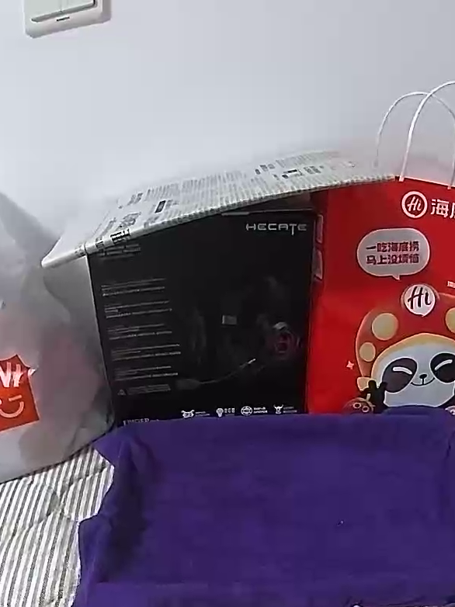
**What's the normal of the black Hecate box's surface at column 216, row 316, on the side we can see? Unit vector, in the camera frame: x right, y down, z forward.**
x=0.06, y=0.31, z=-0.95

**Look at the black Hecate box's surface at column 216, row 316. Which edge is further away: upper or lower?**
lower

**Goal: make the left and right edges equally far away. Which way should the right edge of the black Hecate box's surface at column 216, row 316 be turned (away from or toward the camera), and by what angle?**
turn it 3 deg toward the camera

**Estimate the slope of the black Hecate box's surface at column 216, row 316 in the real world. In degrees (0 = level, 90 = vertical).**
90 deg

